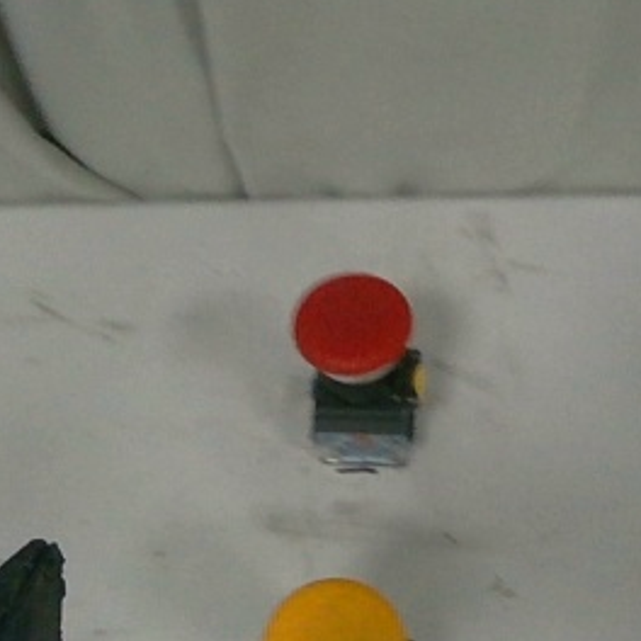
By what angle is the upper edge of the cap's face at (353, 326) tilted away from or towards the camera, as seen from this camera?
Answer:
away from the camera by 31 degrees
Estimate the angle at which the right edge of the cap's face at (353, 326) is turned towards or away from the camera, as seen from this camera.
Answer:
towards the camera by 7 degrees
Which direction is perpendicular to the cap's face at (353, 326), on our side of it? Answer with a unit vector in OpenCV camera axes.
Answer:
(-0.13, -0.52, -0.84)
